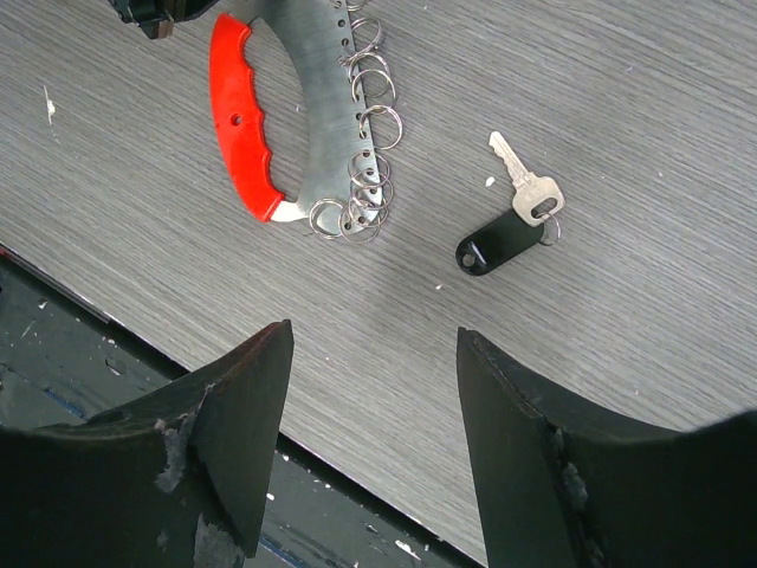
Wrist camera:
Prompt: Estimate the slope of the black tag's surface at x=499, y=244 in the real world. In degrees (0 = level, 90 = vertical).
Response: 6°

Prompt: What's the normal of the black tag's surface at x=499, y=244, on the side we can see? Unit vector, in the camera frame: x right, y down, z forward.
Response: x=-0.15, y=0.02, z=-0.99

